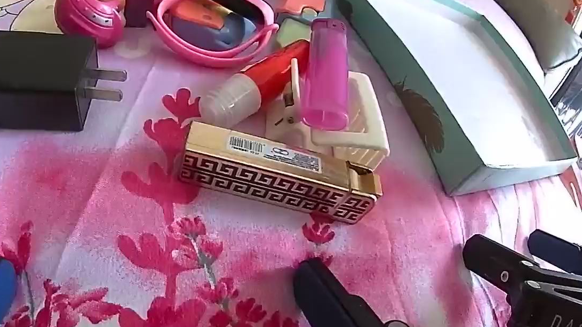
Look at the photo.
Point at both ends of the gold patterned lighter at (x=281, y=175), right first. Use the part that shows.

(x=379, y=202) and (x=182, y=150)

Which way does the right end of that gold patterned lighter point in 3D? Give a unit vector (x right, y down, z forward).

x=0.93, y=0.25, z=0.26

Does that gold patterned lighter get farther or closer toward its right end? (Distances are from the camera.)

Farther.

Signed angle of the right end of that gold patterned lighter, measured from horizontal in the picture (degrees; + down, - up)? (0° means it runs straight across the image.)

15

